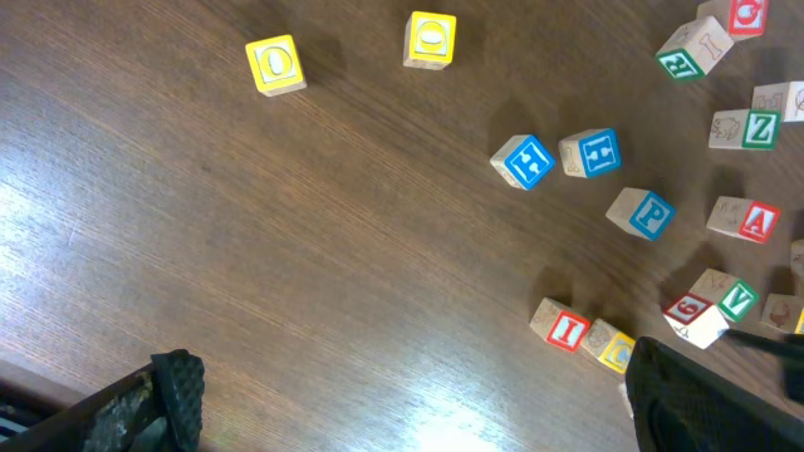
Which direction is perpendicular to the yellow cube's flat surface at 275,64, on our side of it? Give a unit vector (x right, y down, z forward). [0.13, 0.20, -0.97]
